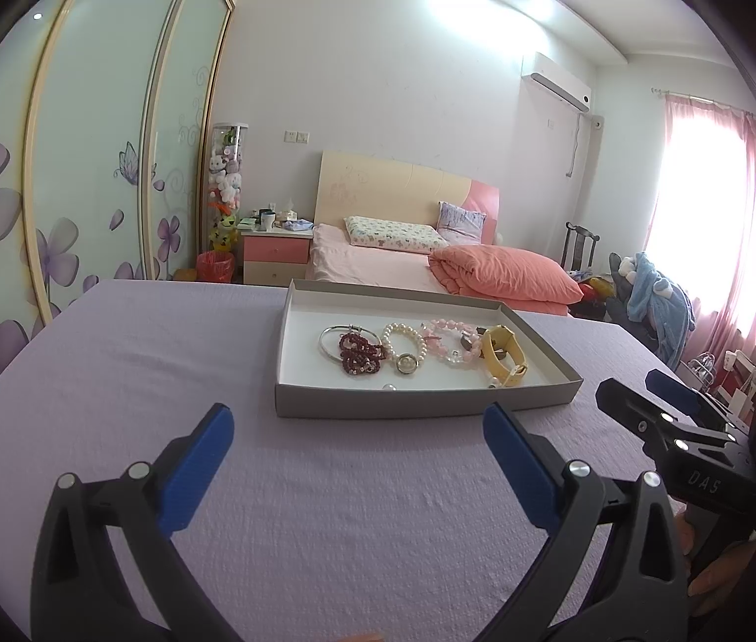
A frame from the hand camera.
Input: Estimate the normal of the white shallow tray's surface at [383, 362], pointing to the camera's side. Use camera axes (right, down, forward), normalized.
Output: x=0.19, y=-0.85, z=-0.49
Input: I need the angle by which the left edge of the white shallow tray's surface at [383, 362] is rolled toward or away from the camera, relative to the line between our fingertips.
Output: toward by 8 degrees
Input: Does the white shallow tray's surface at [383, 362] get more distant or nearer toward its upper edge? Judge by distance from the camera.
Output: more distant
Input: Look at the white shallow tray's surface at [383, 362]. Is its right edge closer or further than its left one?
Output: further
